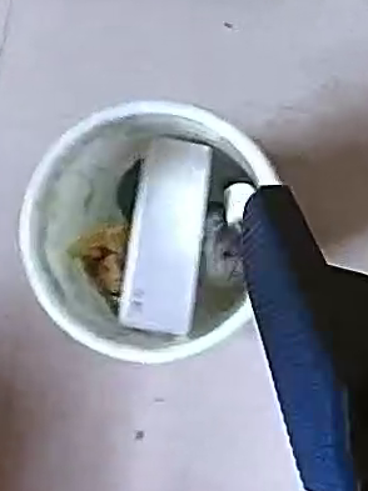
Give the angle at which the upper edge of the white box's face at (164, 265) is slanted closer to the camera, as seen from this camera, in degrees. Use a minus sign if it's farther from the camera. 0
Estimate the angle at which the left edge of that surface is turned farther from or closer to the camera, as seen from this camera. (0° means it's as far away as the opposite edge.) farther from the camera by 10°
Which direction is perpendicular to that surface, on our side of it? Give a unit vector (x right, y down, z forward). x=-0.15, y=-0.03, z=-0.99
